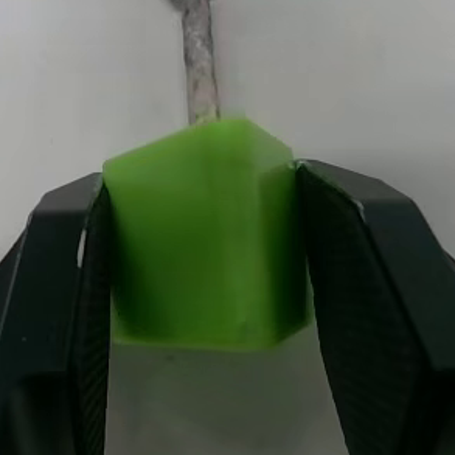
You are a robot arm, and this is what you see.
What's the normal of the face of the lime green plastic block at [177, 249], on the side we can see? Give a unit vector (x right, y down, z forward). (-0.55, 0.05, -0.83)
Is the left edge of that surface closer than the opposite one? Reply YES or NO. NO
